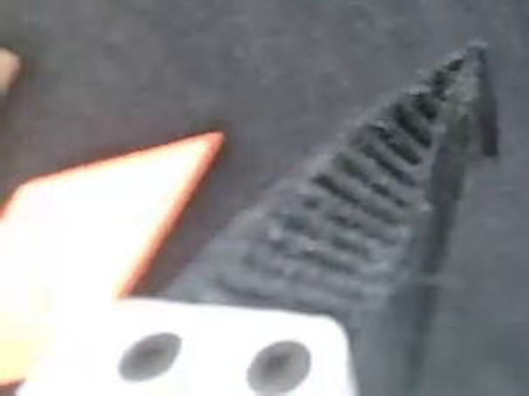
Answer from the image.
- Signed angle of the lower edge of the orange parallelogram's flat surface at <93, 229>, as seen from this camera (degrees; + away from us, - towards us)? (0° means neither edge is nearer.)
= 18
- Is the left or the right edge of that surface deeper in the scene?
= the left edge
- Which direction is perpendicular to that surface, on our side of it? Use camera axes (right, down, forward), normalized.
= [-0.27, 0.27, -0.92]
